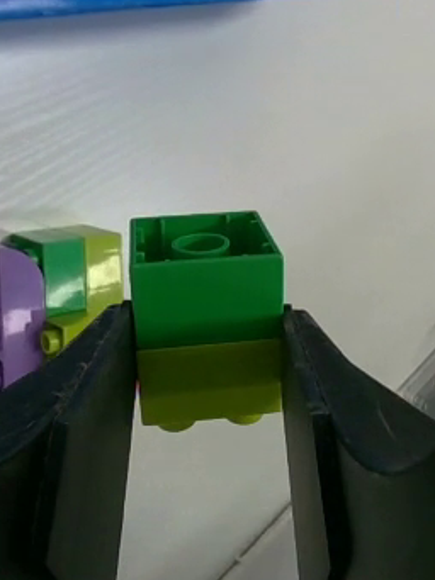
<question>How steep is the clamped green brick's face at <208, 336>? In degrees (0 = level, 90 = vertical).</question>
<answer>36°</answer>
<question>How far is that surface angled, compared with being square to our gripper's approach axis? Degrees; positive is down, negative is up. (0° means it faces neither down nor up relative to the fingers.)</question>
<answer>-33</answer>
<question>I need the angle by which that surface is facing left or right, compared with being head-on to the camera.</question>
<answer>Right by 5°</answer>
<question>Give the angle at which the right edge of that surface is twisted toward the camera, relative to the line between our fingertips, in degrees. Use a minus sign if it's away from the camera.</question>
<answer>-7</answer>
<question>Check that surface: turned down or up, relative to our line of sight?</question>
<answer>Down</answer>
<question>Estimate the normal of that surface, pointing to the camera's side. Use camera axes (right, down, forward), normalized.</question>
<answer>[0.09, 0.37, -0.93]</answer>
